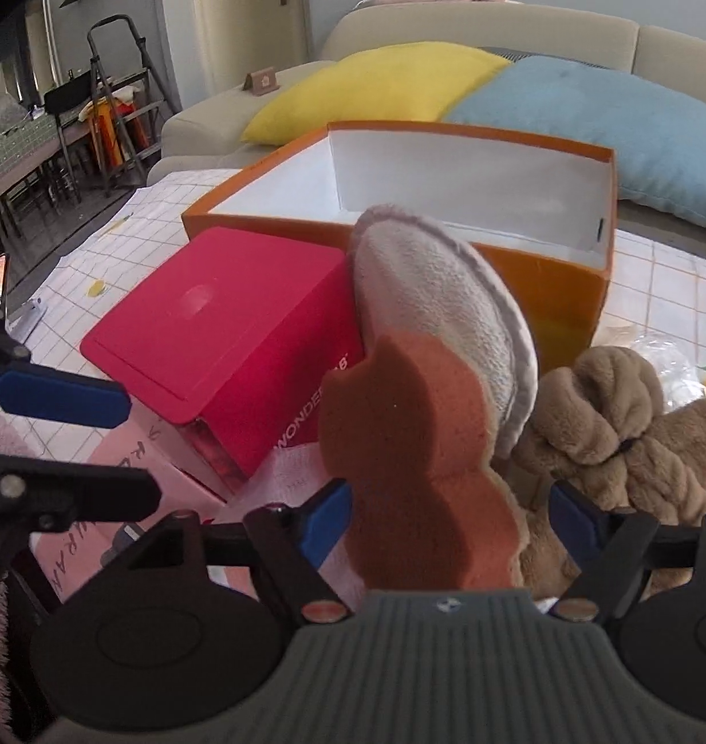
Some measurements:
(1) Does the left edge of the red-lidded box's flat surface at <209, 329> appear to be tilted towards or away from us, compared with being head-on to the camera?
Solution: Away.
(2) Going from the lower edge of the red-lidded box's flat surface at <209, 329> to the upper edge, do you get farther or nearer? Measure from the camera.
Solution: Farther.
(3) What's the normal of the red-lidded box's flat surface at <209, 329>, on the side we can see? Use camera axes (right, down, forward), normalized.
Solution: [-0.17, -0.64, -0.75]
